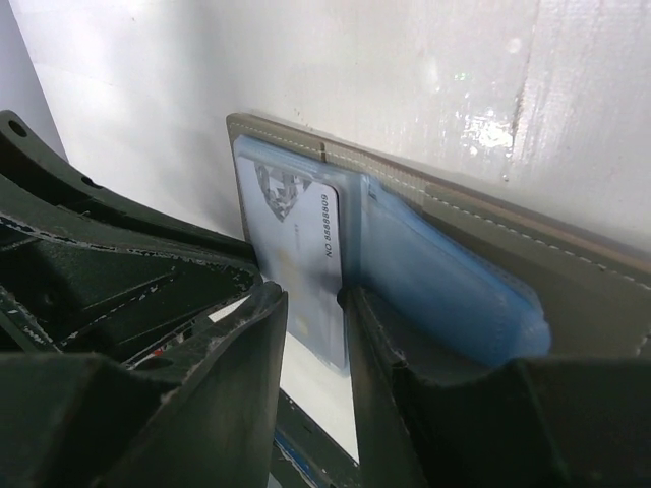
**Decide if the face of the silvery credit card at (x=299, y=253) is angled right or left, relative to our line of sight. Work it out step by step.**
Normal (right, down, forward): [-0.73, 0.38, -0.56]
Result: left

